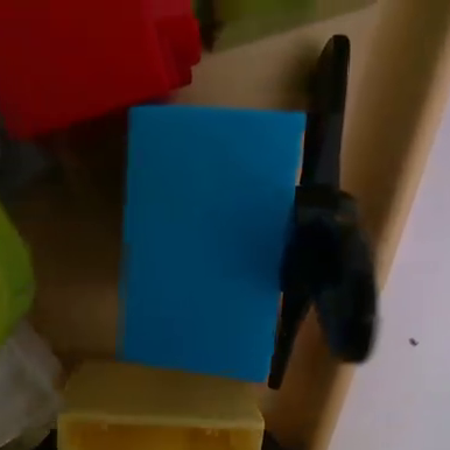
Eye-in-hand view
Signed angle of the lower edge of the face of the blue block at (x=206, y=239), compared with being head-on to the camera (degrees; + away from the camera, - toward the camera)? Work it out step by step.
Normal (right, down, forward): (-0.01, 0.13, -0.99)
Result: 9

